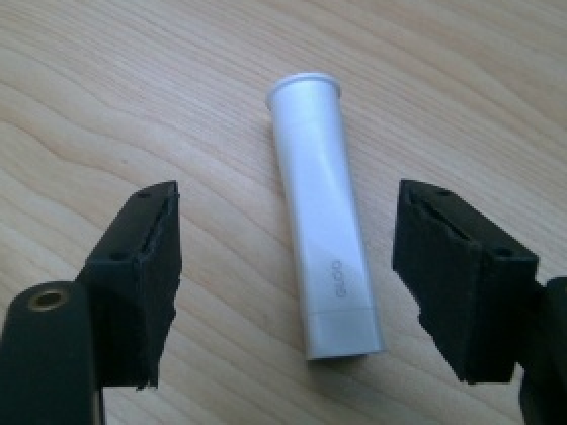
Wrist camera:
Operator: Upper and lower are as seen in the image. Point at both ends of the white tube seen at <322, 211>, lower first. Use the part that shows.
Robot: <345, 357> and <299, 73>
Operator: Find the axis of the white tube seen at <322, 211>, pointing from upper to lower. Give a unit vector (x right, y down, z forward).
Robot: [0.12, 0.94, -0.31]
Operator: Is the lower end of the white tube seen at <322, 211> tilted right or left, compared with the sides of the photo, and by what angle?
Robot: right by 9 degrees
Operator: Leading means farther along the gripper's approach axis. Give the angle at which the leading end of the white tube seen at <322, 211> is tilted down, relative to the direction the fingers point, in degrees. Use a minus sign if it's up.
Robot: -49
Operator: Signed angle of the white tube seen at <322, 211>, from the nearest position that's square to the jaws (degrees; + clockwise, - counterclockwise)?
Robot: -7
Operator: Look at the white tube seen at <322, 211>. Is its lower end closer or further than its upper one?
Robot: closer
